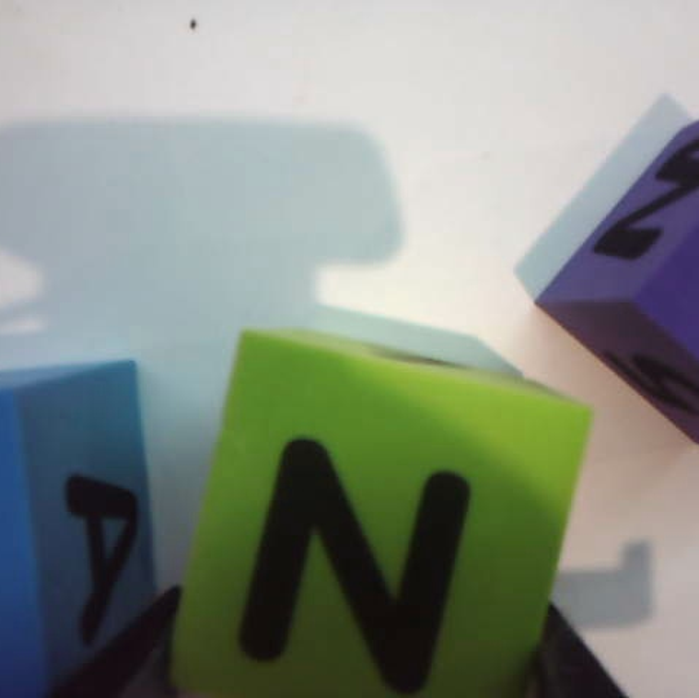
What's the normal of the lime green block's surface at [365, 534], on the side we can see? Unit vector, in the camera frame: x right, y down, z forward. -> (-0.07, -0.03, -1.00)
